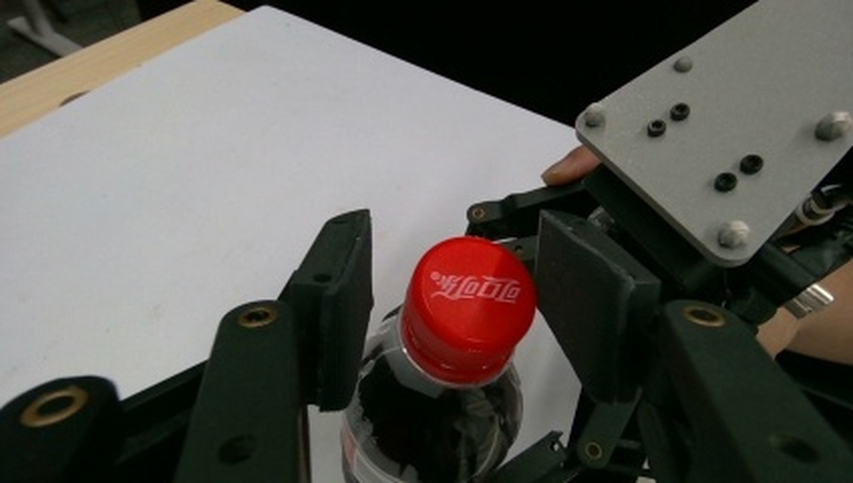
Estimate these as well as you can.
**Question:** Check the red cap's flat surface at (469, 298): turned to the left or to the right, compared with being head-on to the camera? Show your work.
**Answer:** Normal (right, down, forward): x=0.11, y=-0.54, z=-0.83
Result: To the right.

